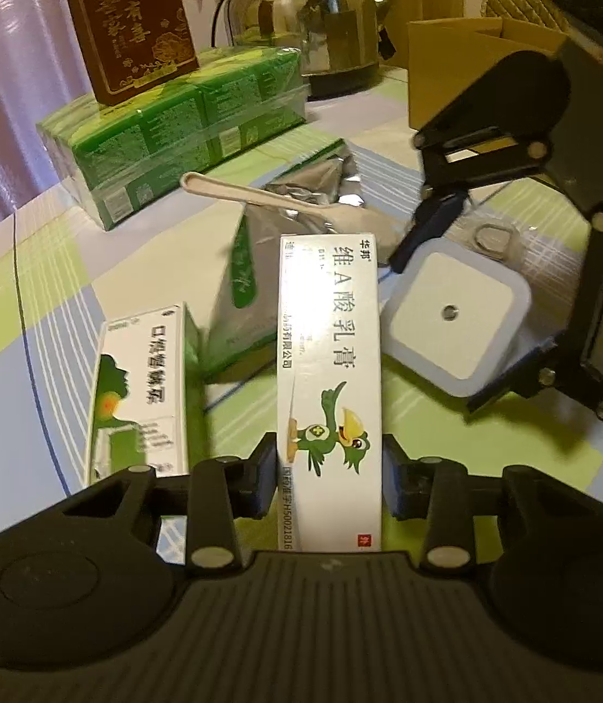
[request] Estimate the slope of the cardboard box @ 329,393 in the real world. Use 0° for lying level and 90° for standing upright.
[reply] 27°
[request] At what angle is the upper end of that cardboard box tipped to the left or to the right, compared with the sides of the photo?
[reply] 0°
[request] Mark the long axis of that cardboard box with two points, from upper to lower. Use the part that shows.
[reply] 330,233 and 329,551
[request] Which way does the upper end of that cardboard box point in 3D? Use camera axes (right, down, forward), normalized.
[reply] (0.02, -0.99, 0.16)
